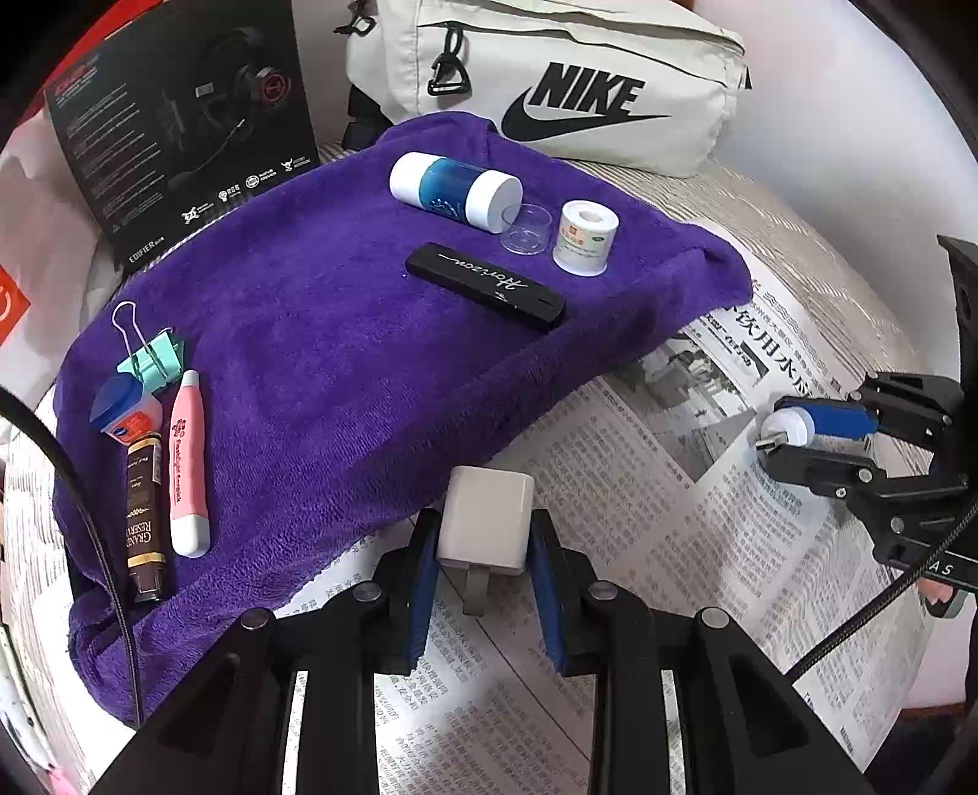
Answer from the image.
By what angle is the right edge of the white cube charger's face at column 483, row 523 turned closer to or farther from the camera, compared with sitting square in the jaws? 3 deg farther from the camera
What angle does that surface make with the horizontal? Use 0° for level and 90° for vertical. 2 deg
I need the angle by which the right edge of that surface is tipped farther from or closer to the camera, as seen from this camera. 4 deg farther from the camera
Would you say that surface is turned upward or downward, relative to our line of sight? upward
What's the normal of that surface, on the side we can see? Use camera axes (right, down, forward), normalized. (0.08, -0.49, -0.87)
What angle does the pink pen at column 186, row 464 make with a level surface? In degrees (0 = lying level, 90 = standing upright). 1 deg
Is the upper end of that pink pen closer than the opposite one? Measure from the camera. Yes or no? no
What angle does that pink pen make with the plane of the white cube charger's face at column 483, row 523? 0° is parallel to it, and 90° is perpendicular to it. 2 deg
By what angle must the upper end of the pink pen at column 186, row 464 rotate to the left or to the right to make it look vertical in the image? turn it 1 deg to the right
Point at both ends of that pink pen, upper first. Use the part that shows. column 191, row 370 and column 193, row 558
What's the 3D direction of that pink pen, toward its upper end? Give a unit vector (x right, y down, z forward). (-0.37, -0.80, 0.47)
